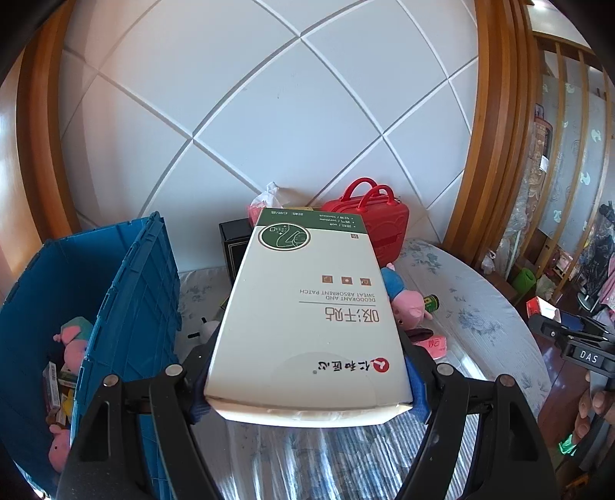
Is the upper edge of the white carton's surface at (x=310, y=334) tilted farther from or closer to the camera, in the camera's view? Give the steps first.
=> Normal (right, down, forward): [0.04, -0.80, -0.60]
Result: Farther
